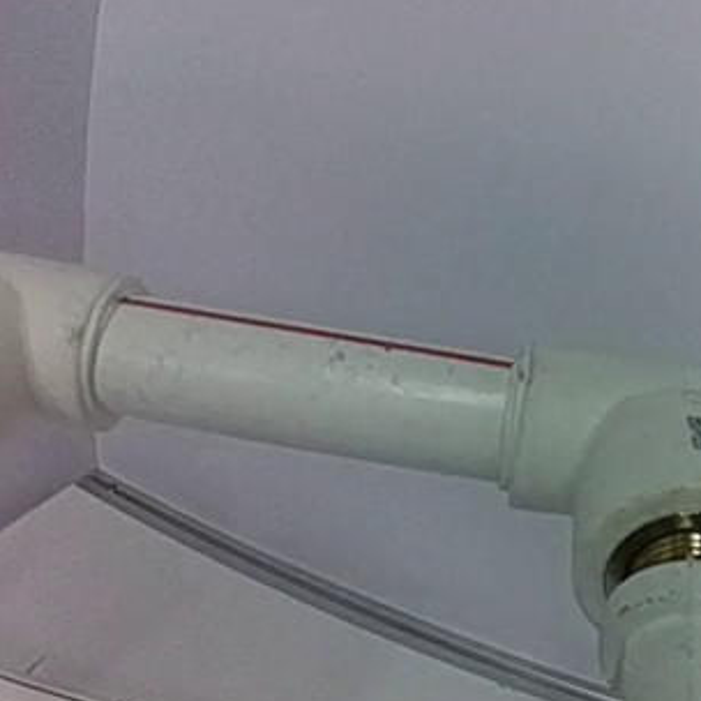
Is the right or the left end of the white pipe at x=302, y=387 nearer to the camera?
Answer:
Right
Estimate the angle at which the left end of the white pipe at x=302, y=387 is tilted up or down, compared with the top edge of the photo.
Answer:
10° up
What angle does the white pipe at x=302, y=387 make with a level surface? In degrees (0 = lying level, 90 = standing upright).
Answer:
1°
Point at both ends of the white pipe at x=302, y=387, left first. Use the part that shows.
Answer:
x=99, y=349 and x=506, y=424
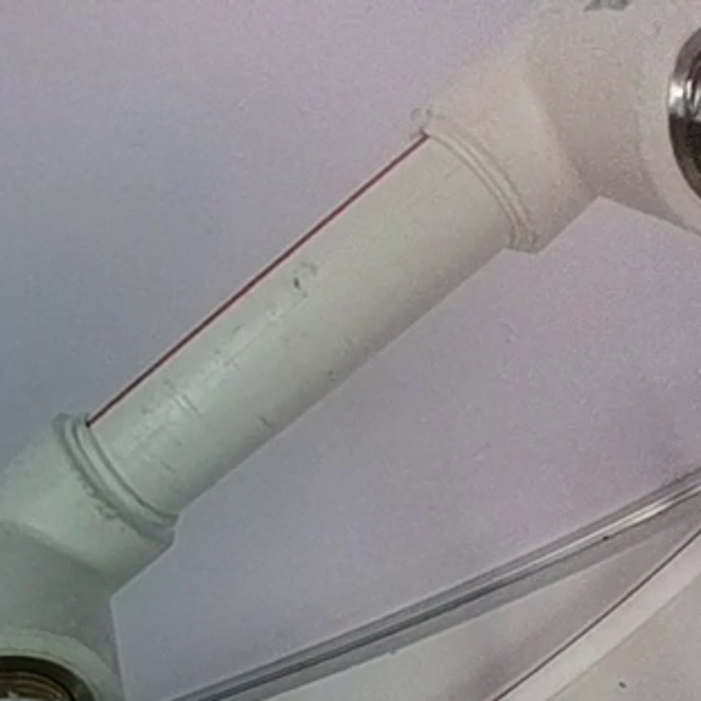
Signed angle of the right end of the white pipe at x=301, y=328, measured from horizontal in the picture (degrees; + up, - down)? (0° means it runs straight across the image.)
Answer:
40
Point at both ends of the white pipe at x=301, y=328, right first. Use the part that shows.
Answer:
x=480, y=179 and x=122, y=476
